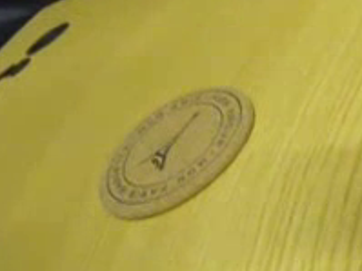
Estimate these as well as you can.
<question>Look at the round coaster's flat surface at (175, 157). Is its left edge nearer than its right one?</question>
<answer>no</answer>
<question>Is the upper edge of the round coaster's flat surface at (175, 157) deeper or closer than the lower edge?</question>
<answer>deeper</answer>
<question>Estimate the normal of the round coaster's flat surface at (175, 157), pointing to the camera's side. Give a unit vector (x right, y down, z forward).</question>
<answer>(-0.52, -0.68, -0.52)</answer>
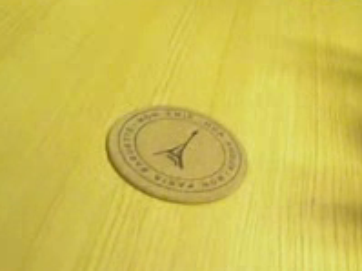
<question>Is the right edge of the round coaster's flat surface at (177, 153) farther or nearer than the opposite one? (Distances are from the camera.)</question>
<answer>farther</answer>
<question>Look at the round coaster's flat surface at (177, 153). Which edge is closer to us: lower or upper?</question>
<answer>lower</answer>
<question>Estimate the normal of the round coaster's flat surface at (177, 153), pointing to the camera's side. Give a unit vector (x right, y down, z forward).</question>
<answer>(0.22, -0.70, -0.68)</answer>
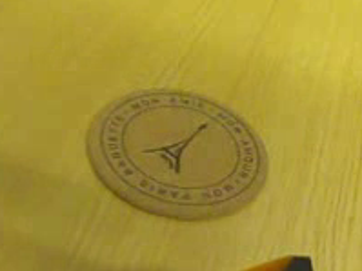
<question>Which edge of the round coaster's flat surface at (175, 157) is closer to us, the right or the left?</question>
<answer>left</answer>
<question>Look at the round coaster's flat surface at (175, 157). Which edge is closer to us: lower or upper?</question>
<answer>lower</answer>
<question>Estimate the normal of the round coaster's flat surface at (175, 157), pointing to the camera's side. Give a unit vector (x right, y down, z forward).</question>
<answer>(0.14, -0.65, -0.74)</answer>
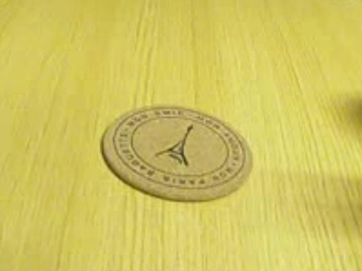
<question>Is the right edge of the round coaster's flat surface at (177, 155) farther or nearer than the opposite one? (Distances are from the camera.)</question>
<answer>farther</answer>
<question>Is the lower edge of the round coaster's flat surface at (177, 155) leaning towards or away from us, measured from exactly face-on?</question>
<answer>towards</answer>
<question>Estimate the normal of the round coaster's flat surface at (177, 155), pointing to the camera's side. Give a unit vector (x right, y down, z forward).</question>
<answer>(0.19, -0.77, -0.61)</answer>
